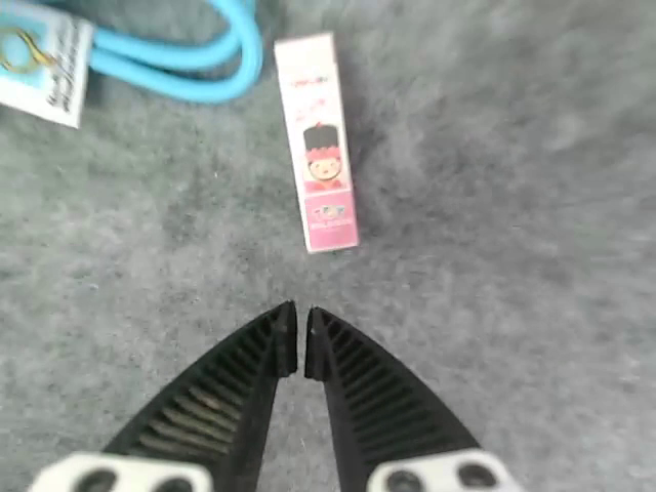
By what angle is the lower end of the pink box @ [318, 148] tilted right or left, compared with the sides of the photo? Right by 9 degrees
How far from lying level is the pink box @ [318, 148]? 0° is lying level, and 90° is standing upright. 4 degrees
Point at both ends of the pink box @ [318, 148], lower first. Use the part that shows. [333, 249] and [301, 37]
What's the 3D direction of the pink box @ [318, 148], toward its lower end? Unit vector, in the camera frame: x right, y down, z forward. (0.15, 0.95, 0.26)
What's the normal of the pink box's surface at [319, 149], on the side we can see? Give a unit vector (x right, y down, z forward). (0.04, 0.26, -0.96)
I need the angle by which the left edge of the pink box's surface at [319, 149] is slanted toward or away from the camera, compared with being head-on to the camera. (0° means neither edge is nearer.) Toward the camera by 1 degree
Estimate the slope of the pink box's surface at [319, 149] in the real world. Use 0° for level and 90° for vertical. 4 degrees
